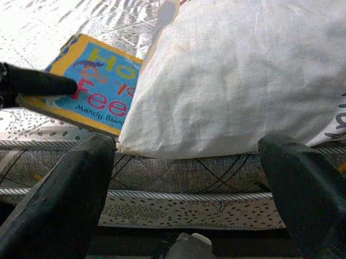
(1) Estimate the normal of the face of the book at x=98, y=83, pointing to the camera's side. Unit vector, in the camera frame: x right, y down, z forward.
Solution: x=0.38, y=-0.51, z=-0.77
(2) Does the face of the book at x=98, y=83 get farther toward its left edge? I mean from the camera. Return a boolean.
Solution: False
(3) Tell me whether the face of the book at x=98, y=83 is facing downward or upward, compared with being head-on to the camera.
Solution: Upward
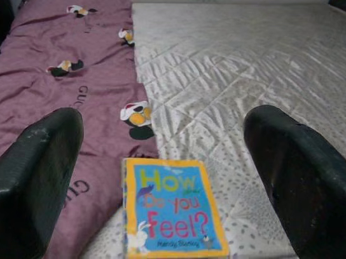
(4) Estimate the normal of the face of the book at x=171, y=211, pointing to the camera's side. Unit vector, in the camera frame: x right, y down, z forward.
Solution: x=0.20, y=-0.71, z=-0.67
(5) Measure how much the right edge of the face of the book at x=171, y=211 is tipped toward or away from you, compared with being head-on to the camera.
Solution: Away from me by 13°
